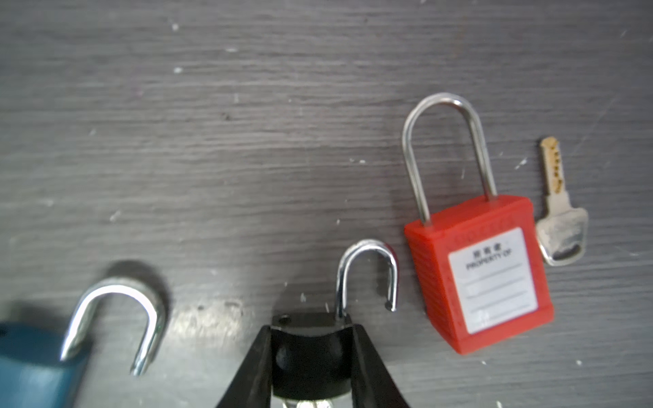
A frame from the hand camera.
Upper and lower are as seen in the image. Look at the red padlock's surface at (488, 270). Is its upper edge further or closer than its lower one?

Closer

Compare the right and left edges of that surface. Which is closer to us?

The left edge

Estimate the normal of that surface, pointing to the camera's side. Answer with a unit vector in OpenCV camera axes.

x=0.10, y=0.10, z=-0.99

